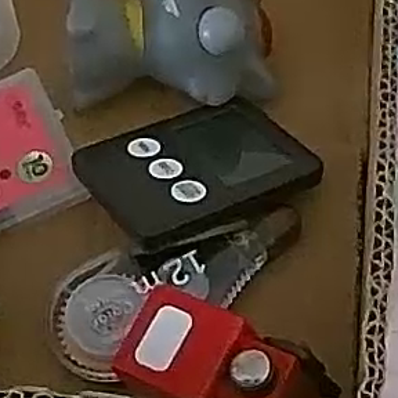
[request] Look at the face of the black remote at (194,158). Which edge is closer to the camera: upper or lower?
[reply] lower
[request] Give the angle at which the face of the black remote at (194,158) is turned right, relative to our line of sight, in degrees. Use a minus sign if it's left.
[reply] -3
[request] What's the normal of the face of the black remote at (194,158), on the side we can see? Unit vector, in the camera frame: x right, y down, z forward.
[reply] [-0.04, -0.74, -0.67]
